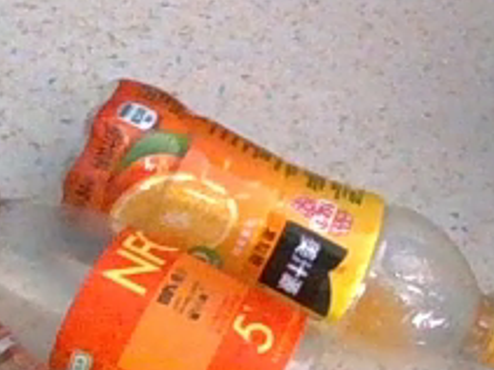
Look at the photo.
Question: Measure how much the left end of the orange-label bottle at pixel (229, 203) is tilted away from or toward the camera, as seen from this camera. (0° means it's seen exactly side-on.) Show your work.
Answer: Ends: left (87, 133); right (369, 272)
Axis, right to left (right, down, forward): x=-0.89, y=-0.45, z=-0.08
Result: toward by 4 degrees

